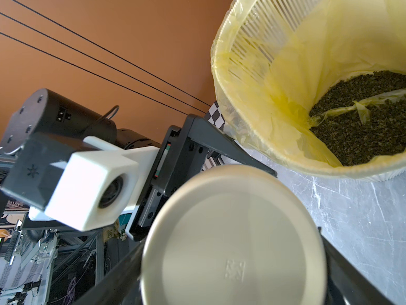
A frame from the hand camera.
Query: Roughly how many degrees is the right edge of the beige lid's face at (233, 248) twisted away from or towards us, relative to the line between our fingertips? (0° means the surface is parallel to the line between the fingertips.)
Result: 1 degree towards us
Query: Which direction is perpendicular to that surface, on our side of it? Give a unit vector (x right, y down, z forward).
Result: x=-0.20, y=-0.03, z=-0.98
